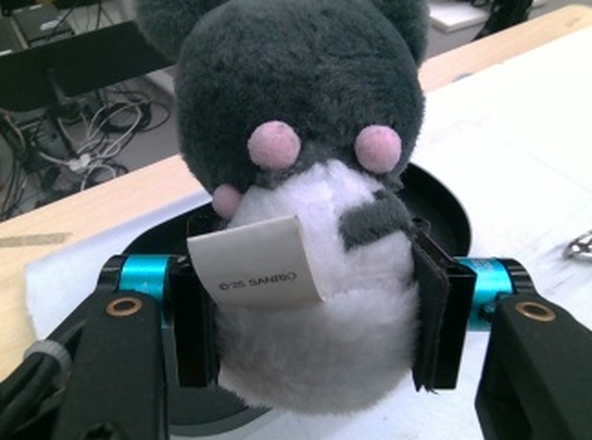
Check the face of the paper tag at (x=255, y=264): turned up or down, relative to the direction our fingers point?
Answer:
Down.
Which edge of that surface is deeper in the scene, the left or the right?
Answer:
The left edge.
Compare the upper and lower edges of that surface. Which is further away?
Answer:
The lower edge.
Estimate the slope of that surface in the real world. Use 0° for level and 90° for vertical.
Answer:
71°.
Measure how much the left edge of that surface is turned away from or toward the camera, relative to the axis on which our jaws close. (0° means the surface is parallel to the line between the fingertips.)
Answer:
12° away from the camera.
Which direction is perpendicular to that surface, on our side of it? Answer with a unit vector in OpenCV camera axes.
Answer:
[-0.14, 0.49, -0.86]
